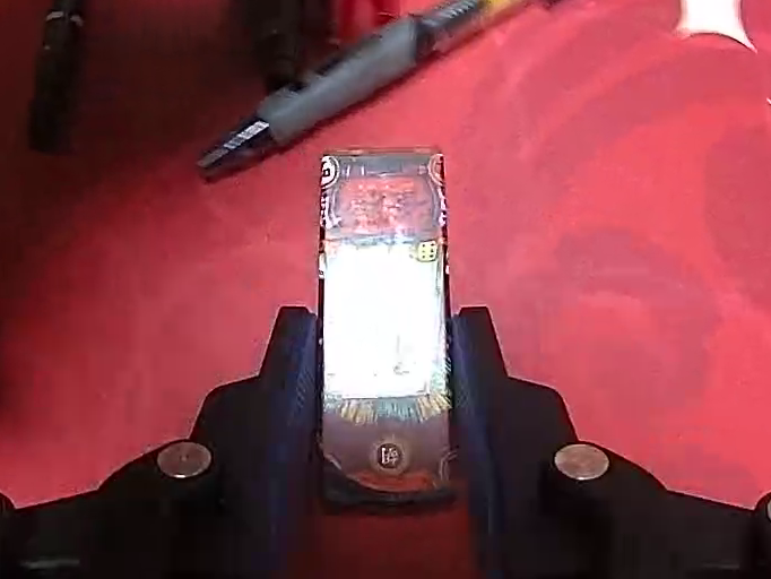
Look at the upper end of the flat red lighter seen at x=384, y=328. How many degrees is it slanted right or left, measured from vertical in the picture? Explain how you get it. Ends: upper x=384, y=150; lower x=383, y=506
Result: 0 deg.
